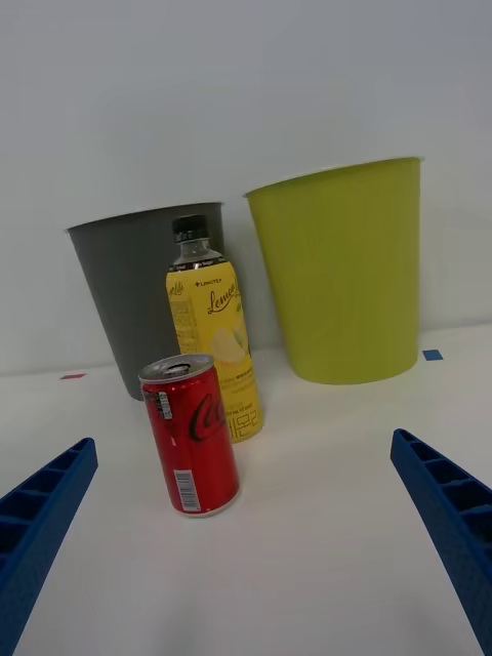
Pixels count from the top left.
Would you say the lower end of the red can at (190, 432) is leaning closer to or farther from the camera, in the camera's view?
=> farther
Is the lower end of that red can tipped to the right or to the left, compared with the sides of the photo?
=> right
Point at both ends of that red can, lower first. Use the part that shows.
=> (208, 513) and (173, 357)
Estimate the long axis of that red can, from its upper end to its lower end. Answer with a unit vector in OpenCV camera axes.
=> (0.18, 0.96, 0.21)
